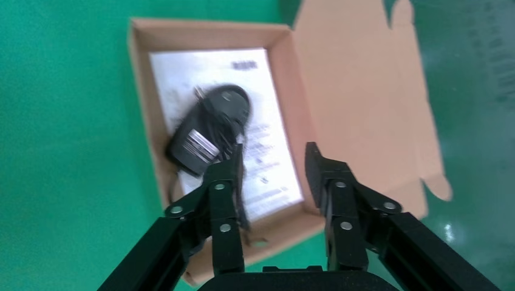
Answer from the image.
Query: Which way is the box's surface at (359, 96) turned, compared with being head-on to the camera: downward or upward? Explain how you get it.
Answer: Normal (right, down, forward): x=0.41, y=-0.11, z=-0.91
Result: Upward.
